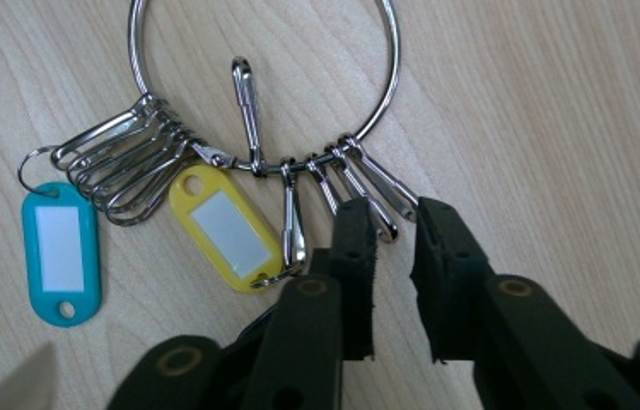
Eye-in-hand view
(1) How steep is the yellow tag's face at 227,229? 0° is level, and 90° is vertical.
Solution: 2°
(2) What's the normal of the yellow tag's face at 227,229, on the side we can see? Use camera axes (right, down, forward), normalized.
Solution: (0.00, 0.02, -1.00)
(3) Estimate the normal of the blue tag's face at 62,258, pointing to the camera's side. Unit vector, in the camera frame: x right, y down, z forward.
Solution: (-0.03, 0.06, -1.00)
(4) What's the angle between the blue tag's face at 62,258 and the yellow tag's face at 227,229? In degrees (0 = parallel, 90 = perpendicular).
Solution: 3°
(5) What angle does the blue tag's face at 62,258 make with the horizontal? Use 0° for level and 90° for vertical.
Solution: 1°
